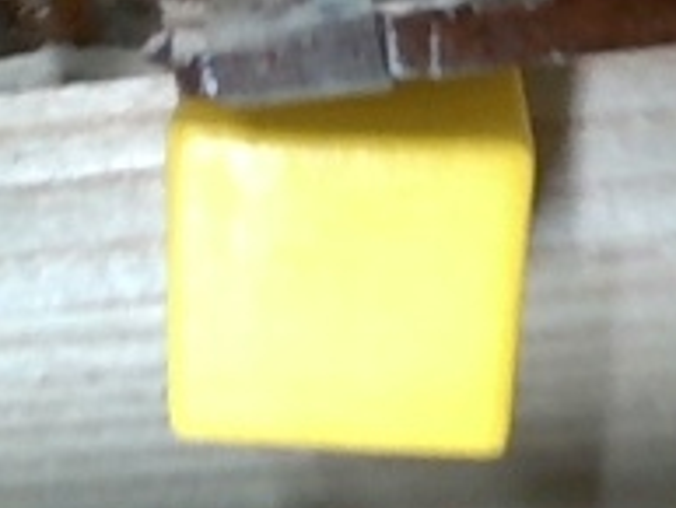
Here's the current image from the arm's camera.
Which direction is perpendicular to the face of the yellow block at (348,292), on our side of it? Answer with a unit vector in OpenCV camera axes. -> x=-0.02, y=0.53, z=-0.85
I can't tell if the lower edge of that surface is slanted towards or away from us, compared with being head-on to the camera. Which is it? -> Away from us.
